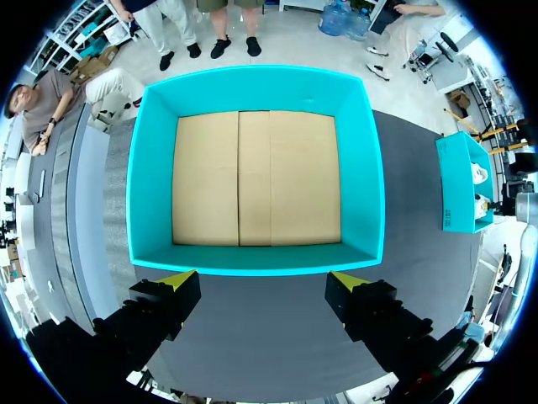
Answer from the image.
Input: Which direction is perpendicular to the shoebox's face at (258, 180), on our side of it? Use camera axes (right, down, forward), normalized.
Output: x=0.04, y=-0.03, z=-1.00
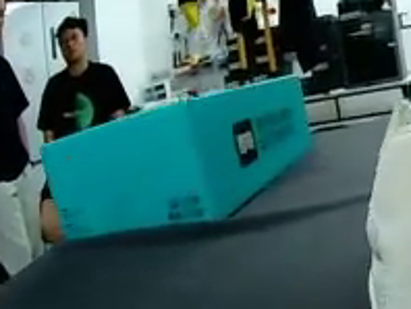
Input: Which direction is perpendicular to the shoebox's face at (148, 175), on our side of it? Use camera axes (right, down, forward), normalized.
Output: x=-0.51, y=0.25, z=-0.82
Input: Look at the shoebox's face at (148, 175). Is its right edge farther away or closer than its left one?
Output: Closer
